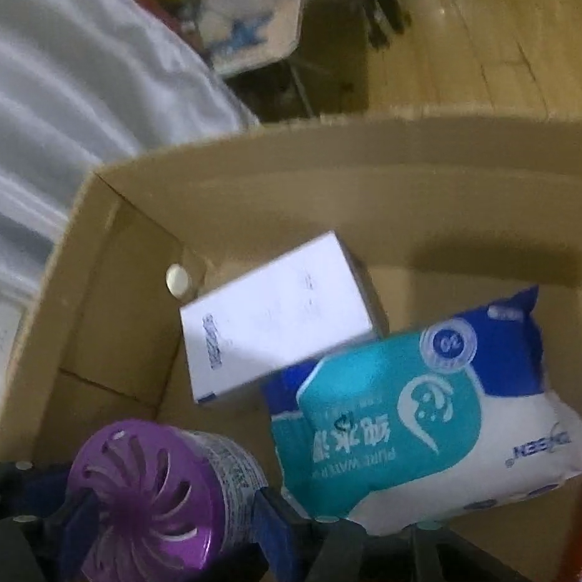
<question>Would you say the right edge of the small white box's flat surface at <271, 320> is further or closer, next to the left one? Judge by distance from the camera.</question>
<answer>Closer.</answer>
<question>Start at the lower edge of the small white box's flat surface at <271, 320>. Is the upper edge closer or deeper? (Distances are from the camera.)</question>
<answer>Deeper.</answer>
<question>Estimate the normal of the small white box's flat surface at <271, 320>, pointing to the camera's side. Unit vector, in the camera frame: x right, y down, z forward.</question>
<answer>(-0.38, -0.40, -0.83)</answer>
